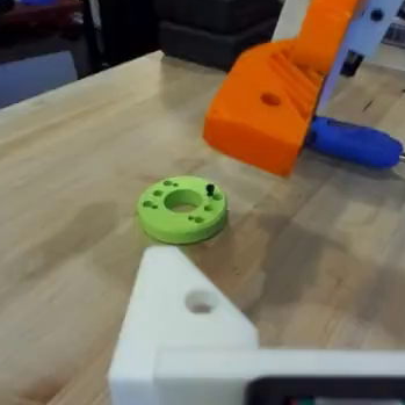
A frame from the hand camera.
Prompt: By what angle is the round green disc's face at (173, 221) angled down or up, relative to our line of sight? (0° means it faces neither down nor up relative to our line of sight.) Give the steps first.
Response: Normal (right, down, forward): [-0.04, -0.77, -0.64]
Result: Up by 48 deg.

